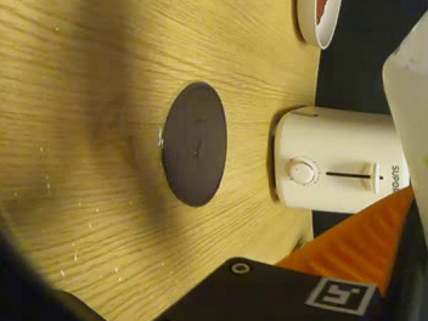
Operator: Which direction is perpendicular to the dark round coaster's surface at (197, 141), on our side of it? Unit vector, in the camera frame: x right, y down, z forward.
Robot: [0.88, 0.11, -0.45]
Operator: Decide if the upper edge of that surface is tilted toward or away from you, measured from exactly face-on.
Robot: Toward.
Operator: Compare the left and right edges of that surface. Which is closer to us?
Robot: The left edge.
